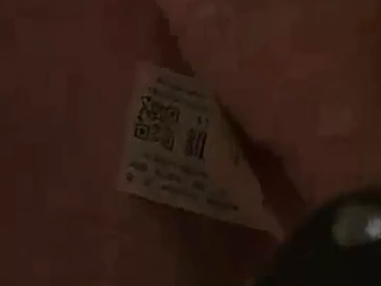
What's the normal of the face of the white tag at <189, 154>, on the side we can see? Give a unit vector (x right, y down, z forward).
(0.54, -0.13, -0.83)

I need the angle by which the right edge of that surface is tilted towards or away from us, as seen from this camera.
Away by 33°

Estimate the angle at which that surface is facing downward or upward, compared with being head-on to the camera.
Up by 9°

